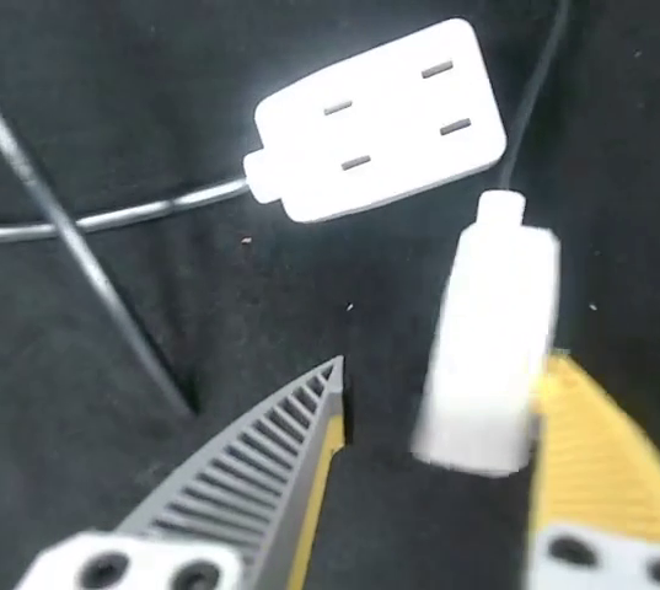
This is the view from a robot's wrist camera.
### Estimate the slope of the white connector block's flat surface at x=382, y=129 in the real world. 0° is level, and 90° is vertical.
3°.

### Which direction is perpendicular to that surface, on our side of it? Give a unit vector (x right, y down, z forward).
(-0.18, 0.14, -0.97)

